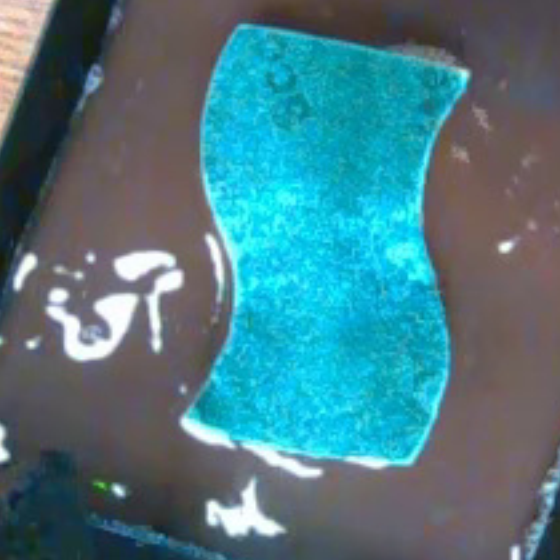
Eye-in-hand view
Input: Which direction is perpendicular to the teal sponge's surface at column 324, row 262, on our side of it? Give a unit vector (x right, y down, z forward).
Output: (-0.08, 0.10, -0.99)
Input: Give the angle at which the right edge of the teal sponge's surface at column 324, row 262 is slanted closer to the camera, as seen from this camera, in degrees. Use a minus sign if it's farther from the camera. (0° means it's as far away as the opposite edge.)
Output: 2
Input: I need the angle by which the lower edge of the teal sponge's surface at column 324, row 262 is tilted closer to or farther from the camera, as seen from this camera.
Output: 5° farther from the camera
